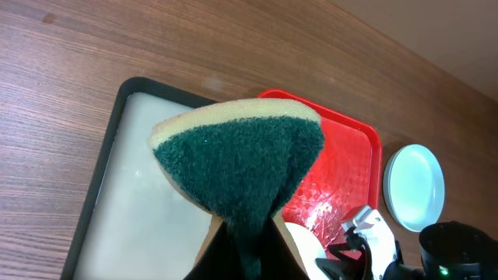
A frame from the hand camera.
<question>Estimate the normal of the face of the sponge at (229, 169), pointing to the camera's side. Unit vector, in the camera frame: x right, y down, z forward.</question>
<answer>(0.08, 0.16, -0.98)</answer>
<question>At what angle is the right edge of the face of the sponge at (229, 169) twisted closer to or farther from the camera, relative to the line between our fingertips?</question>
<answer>5 degrees farther</answer>
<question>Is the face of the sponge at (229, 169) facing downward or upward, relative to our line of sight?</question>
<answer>down</answer>
